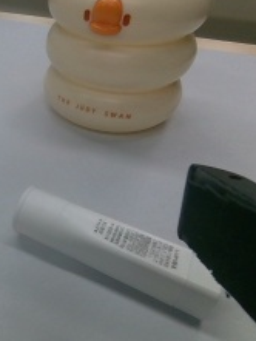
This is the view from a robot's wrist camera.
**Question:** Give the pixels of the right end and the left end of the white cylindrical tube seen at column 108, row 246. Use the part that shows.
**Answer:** column 221, row 296 and column 17, row 206

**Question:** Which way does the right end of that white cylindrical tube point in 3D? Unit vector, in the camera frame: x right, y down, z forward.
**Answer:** [0.94, 0.34, -0.05]

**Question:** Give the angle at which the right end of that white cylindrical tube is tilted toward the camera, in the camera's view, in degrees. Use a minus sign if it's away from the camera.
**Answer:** 2

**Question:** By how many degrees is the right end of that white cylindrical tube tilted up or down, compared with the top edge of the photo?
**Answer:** 24 degrees down.

